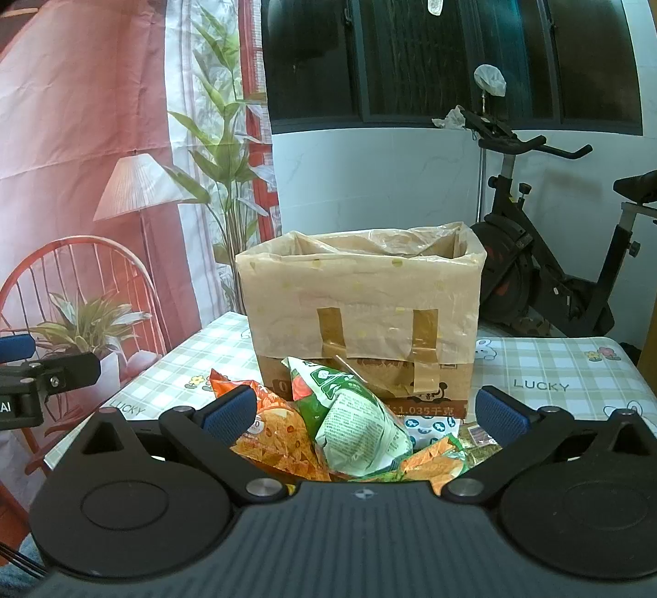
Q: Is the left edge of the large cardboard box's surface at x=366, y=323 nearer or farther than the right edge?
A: Farther.
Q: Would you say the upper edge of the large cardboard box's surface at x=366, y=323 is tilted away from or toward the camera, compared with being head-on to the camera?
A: Toward.
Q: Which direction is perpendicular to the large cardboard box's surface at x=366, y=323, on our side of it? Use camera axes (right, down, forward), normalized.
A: [-0.29, 0.39, -0.87]
